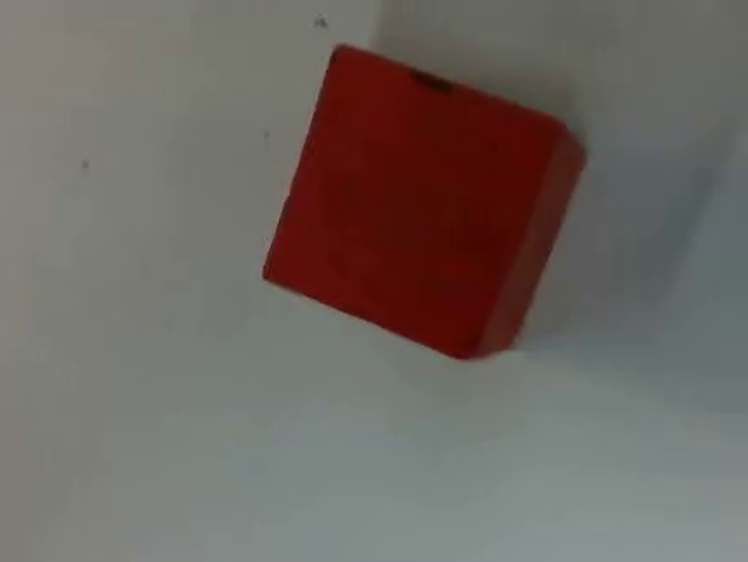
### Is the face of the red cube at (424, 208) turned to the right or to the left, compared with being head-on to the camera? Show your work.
Normal (right, down, forward): (-0.28, -0.04, -0.96)
Result: Left

